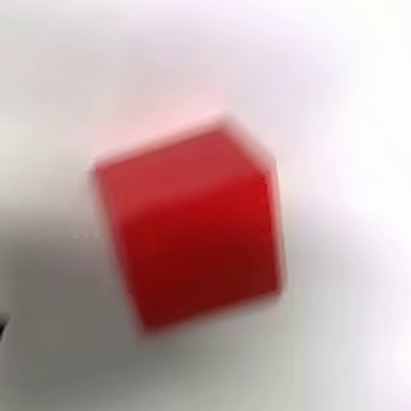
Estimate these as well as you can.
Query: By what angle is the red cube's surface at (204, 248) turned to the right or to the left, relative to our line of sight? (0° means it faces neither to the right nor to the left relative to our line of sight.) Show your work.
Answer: Normal (right, down, forward): x=0.30, y=0.22, z=-0.93
Result: Right by 18 degrees
